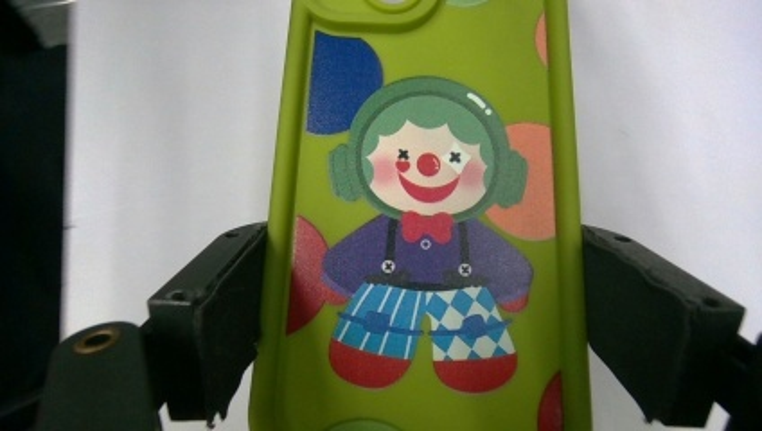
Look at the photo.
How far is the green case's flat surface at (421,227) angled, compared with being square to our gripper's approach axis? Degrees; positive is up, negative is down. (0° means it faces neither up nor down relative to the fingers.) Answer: 29
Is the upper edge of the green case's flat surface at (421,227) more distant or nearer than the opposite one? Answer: more distant
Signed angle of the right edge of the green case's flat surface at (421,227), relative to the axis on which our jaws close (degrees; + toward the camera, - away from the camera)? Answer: 0
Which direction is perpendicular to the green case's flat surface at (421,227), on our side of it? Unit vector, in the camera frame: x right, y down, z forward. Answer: [0.00, -0.21, -0.98]
